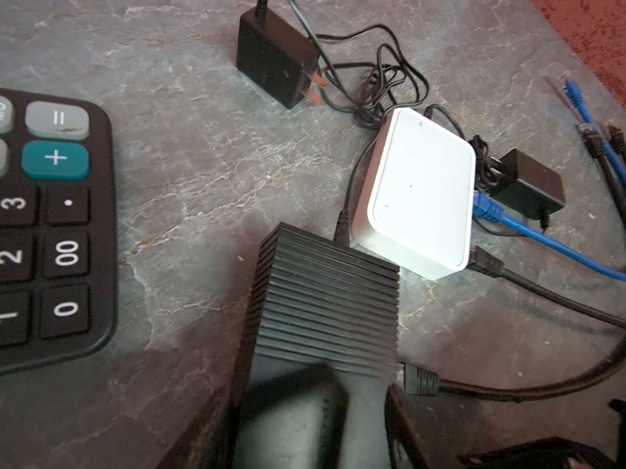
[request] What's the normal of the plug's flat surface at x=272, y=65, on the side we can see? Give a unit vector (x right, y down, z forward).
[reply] (-0.48, 0.69, -0.54)
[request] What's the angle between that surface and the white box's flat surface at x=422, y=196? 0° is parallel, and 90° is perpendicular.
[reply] 86 degrees
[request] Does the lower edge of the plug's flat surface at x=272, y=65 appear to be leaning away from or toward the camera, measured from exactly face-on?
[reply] away from the camera
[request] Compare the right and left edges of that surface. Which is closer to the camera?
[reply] the right edge
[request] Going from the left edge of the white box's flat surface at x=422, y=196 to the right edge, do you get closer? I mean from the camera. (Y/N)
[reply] N
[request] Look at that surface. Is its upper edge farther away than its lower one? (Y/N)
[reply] Y
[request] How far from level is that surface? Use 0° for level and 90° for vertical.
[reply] 3 degrees
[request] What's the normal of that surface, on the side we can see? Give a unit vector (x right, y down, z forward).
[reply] (0.27, -0.40, -0.88)
